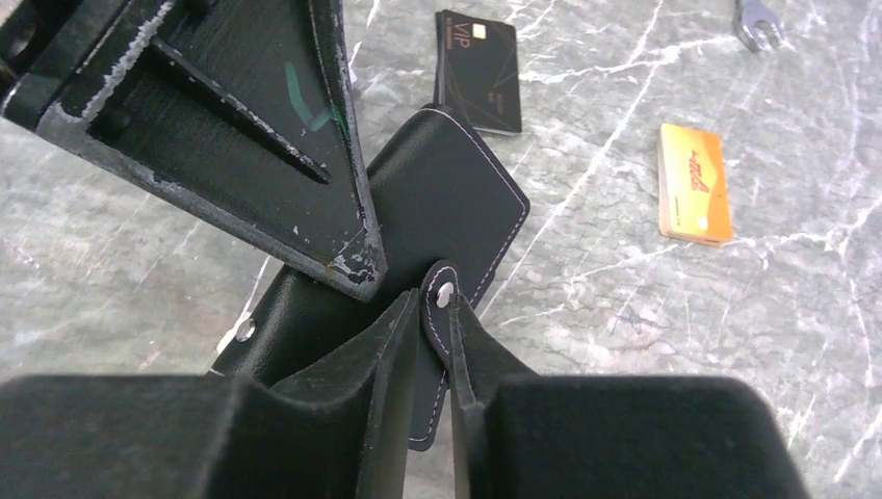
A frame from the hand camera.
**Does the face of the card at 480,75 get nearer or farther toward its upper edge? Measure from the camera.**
farther

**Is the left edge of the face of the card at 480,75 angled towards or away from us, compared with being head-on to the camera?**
towards us

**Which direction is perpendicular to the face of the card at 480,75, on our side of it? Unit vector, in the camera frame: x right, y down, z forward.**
(0.24, -0.26, -0.94)

